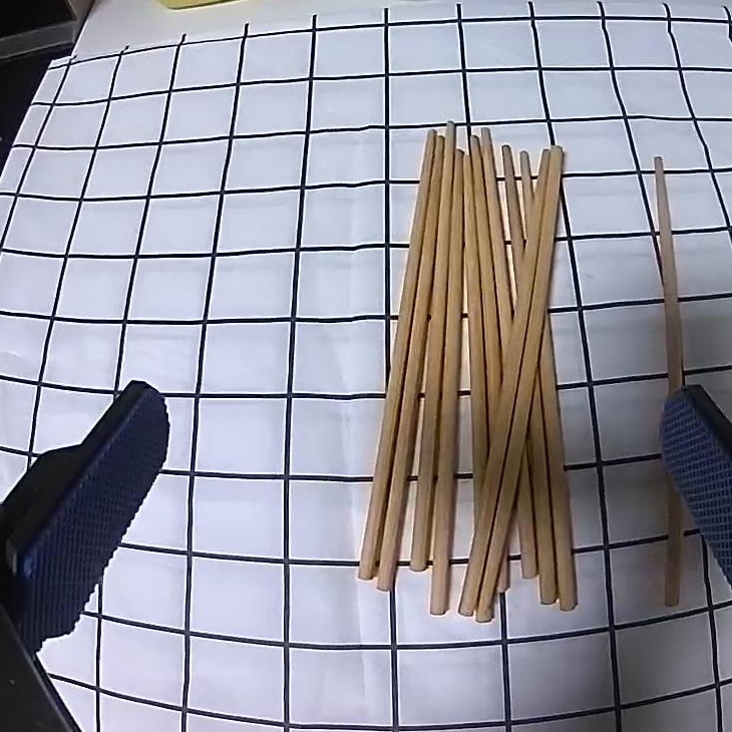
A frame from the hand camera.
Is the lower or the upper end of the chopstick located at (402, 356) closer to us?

The lower end.

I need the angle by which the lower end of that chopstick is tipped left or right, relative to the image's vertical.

Left by 9°.

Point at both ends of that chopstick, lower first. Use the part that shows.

(367, 579) and (438, 131)

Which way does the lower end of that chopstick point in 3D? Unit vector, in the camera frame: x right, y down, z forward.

x=-0.17, y=0.95, z=-0.28

